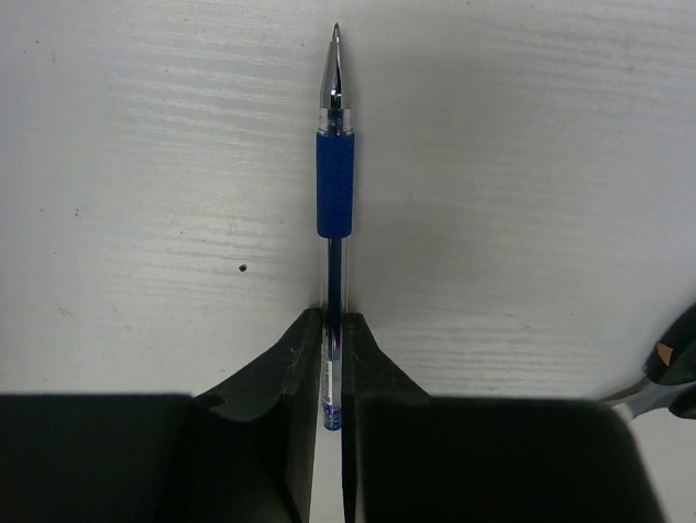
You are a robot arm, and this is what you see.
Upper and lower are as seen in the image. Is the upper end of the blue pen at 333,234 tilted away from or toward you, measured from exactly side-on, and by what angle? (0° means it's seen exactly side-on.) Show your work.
Ends: upper 337,24; lower 331,429
Axis, lower to upper (right, down, forward): x=0.03, y=-0.88, z=-0.47
Result: toward me by 31°

